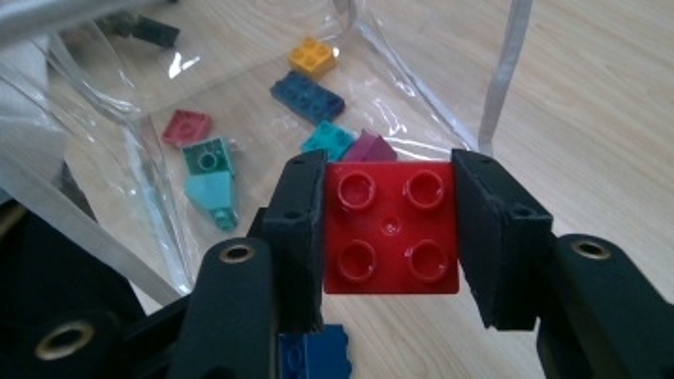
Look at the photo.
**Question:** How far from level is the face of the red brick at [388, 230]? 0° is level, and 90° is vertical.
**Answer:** 21 degrees.

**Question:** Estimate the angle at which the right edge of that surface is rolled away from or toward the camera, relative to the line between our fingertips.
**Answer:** 2 degrees toward the camera.

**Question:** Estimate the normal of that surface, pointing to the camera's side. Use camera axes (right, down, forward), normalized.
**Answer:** (-0.06, -0.11, -0.99)

